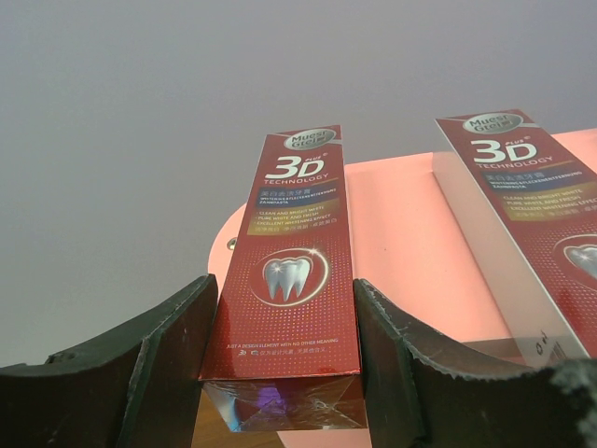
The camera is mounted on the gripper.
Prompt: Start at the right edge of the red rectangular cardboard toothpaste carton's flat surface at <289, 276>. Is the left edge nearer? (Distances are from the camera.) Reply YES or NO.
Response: NO

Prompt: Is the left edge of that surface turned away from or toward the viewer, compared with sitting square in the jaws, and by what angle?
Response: 10° away from the viewer.

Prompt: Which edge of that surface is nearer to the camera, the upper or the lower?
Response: The lower edge.

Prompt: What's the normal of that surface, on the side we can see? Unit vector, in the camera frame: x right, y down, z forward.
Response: (-0.17, -0.75, -0.64)

